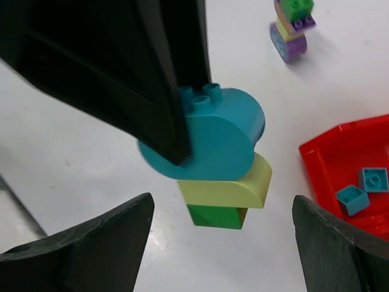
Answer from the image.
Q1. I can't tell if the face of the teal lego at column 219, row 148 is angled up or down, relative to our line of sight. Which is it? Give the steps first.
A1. Normal (right, down, forward): x=-0.36, y=0.56, z=-0.75
Result: down

